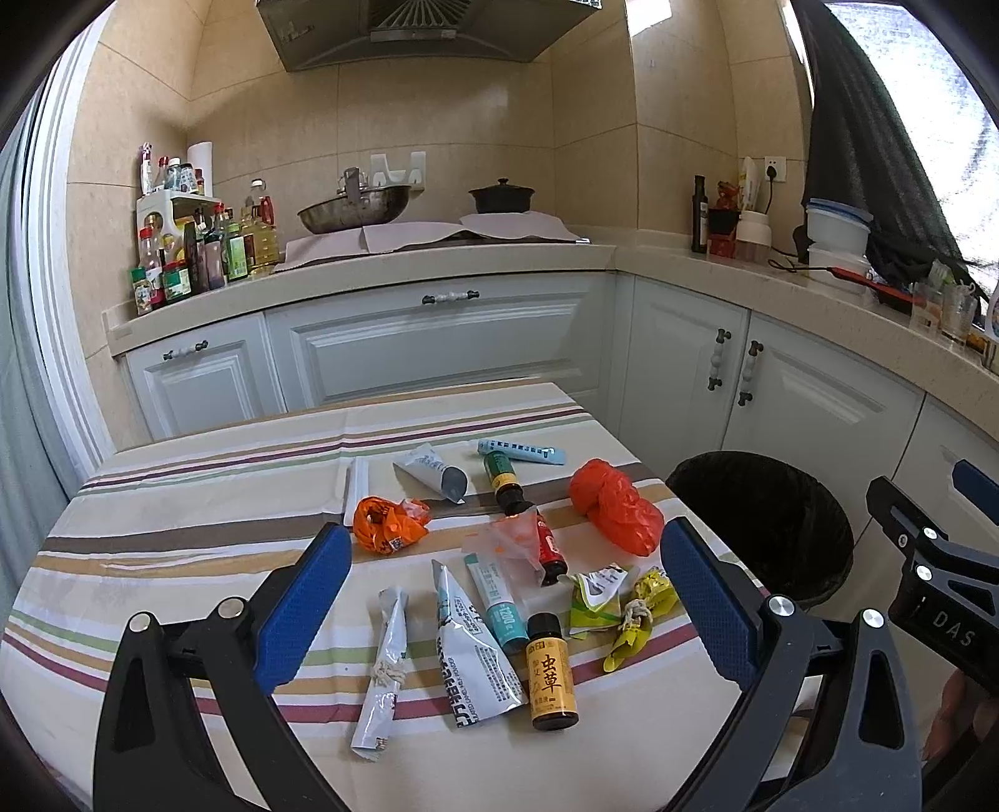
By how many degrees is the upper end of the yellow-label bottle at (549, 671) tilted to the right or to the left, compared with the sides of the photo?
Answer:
8 degrees left.
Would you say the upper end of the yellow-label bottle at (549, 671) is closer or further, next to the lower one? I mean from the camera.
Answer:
Further.
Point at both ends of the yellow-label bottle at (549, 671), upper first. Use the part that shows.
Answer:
(541, 612) and (557, 729)
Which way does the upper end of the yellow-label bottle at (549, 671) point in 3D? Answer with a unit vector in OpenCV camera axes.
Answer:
(-0.03, -0.37, 0.93)
